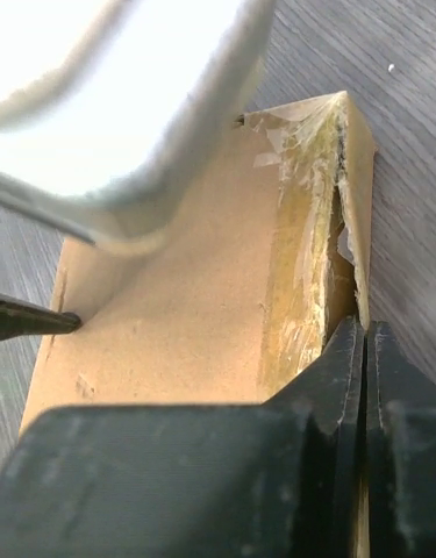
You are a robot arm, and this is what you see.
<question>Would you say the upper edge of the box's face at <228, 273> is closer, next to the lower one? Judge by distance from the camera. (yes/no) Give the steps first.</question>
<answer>Normal (right, down, forward): x=-0.63, y=-0.20, z=-0.75
Result: no</answer>
